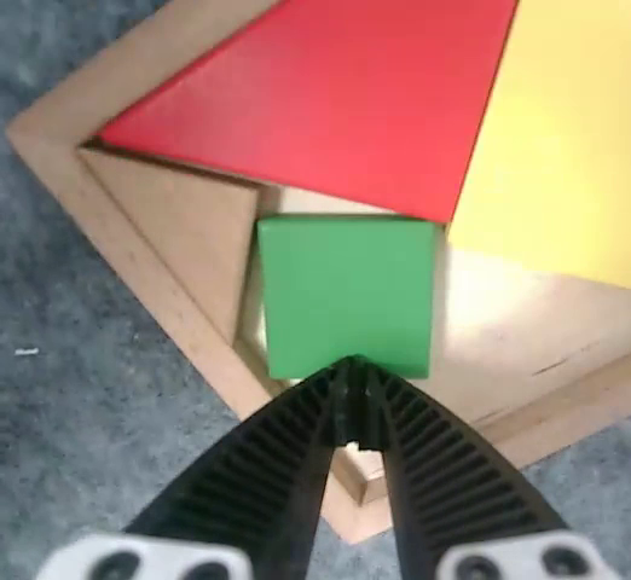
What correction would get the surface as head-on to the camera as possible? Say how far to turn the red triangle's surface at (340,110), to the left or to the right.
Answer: turn it to the right by 4°
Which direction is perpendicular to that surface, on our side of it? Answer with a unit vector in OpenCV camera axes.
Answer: (-0.12, 0.33, -0.94)
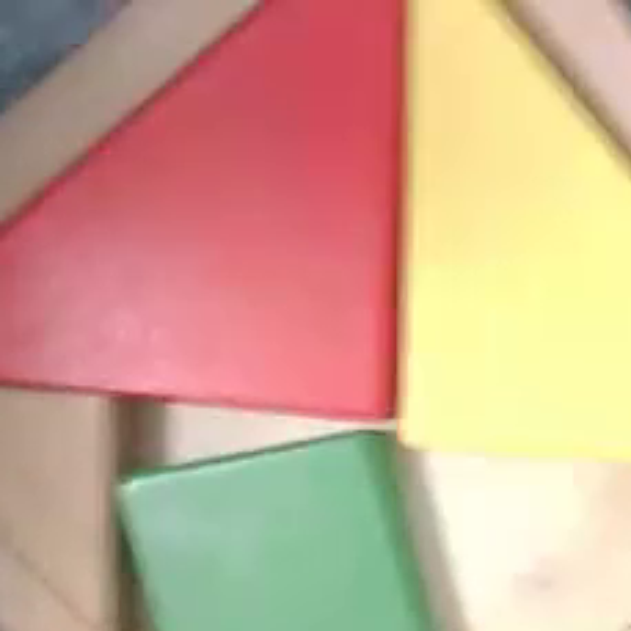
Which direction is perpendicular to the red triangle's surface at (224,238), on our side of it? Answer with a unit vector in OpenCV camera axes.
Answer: (-0.30, -0.07, -0.95)
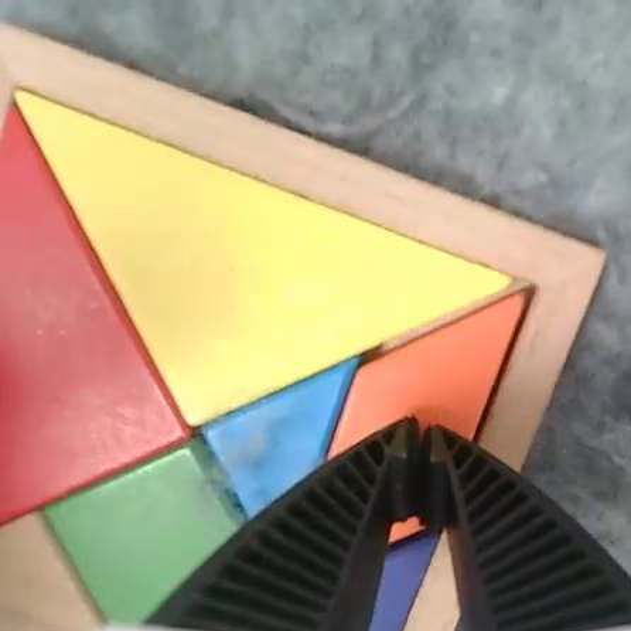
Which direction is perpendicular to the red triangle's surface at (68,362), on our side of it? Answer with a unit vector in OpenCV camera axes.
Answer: (-0.26, 0.10, -0.96)
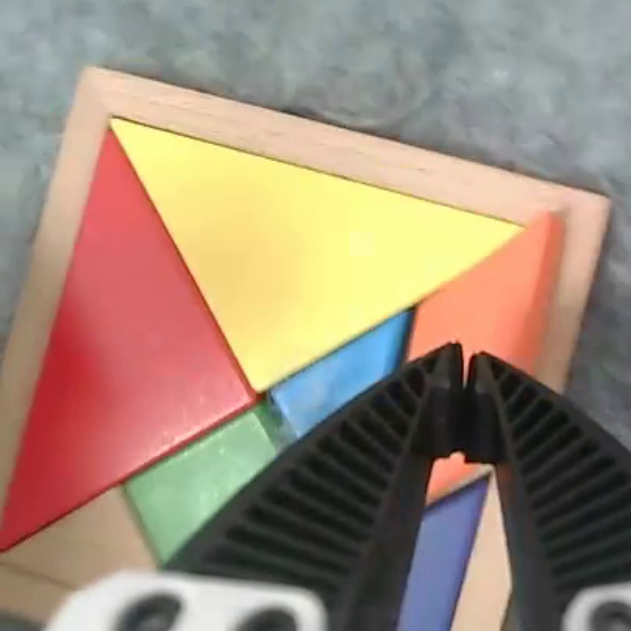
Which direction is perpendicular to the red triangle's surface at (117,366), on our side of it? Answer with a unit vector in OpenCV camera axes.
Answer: (-0.39, 0.02, -0.92)
